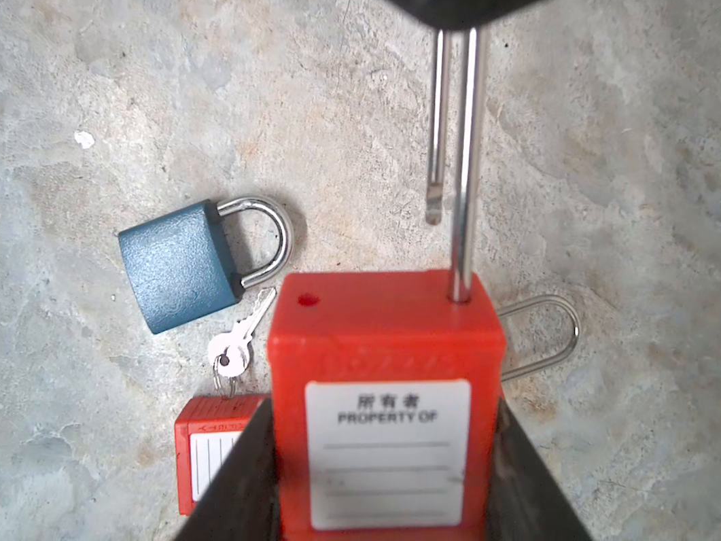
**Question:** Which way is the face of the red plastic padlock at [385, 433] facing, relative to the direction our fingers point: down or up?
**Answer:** up

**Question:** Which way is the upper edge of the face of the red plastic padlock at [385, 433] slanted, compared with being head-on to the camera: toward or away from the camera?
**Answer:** toward

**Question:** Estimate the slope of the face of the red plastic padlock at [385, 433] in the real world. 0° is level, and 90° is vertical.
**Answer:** 15 deg

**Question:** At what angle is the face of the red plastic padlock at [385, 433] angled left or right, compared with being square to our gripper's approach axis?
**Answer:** right by 1 deg

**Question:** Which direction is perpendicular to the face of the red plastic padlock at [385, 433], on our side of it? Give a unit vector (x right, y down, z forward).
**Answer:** (0.01, 0.48, -0.88)

